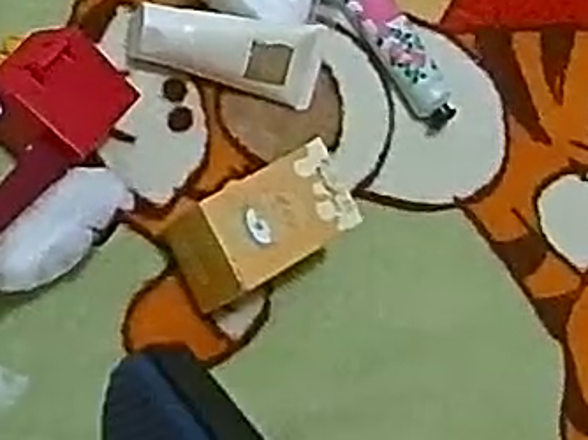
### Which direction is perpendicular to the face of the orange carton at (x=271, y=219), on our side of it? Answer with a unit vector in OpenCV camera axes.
(0.48, -0.31, -0.82)

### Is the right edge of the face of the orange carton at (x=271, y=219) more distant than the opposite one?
Yes

